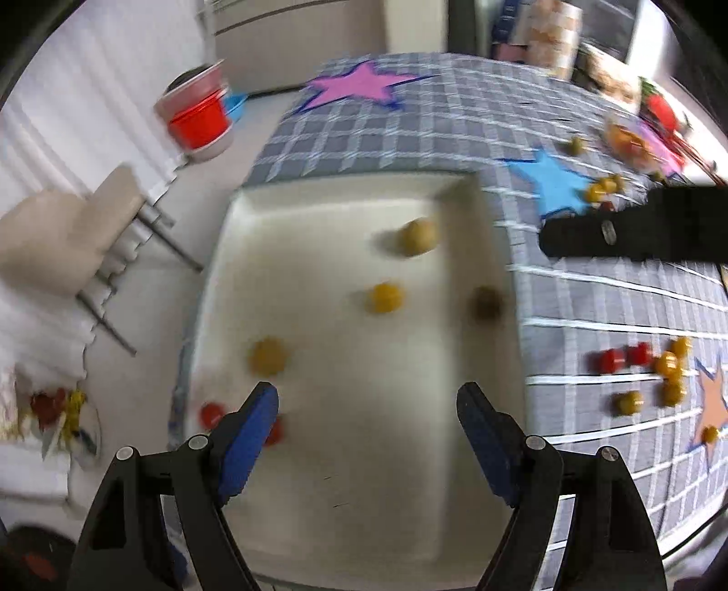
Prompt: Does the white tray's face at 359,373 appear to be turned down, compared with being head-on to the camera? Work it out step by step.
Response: Normal (right, down, forward): x=-0.11, y=-0.42, z=-0.90
Result: No

